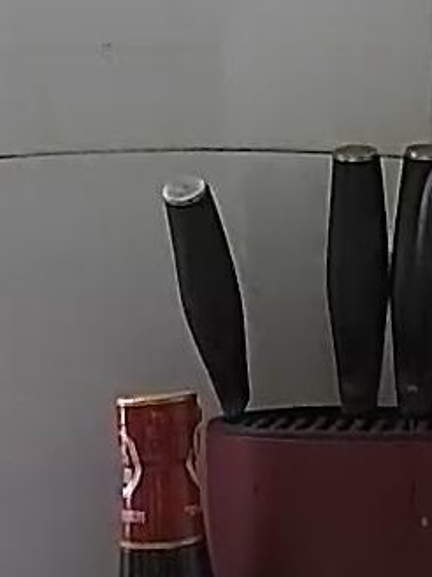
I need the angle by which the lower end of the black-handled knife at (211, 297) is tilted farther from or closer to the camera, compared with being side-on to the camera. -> 26 degrees farther
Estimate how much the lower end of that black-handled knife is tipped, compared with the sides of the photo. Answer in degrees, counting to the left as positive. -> -13
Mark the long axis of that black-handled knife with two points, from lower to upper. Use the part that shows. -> (237, 416) and (184, 179)
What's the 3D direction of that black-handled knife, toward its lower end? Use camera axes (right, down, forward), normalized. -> [0.19, 0.88, 0.44]
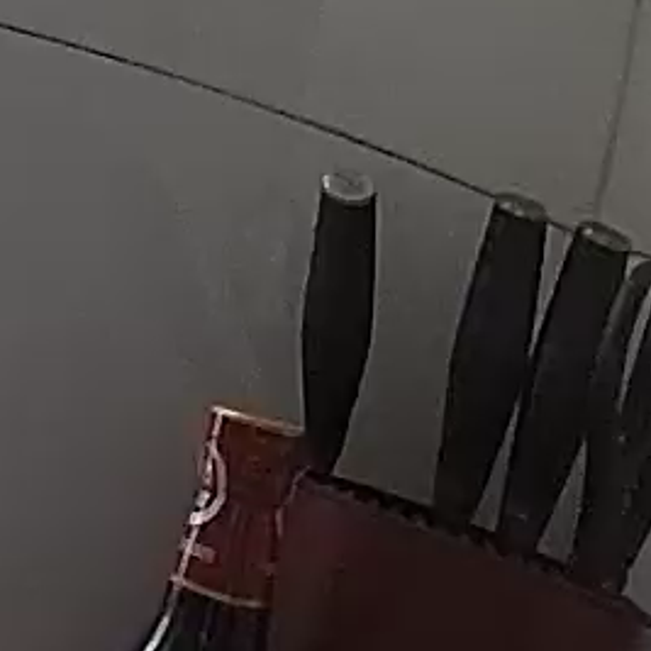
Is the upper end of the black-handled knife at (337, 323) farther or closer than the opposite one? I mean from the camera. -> Closer
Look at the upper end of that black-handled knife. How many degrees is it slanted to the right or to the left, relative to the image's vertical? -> 5 degrees right
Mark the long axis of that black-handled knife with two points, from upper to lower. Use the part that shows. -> (349, 174) and (321, 472)
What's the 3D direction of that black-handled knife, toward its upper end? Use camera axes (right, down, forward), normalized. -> [0.13, -0.87, -0.48]
